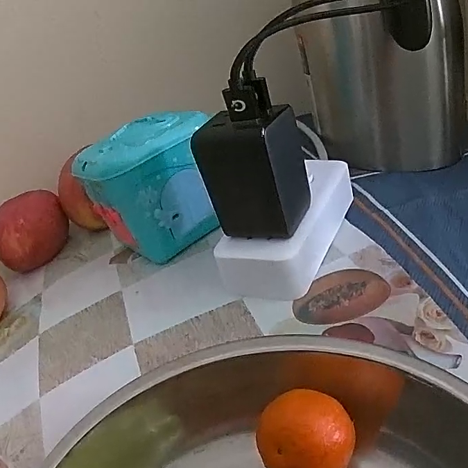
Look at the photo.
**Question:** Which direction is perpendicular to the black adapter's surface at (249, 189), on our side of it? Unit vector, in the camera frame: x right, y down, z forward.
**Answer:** (-0.32, 0.61, -0.72)

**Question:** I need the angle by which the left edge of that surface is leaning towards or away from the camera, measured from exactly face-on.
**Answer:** 21° away

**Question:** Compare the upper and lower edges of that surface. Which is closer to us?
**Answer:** upper

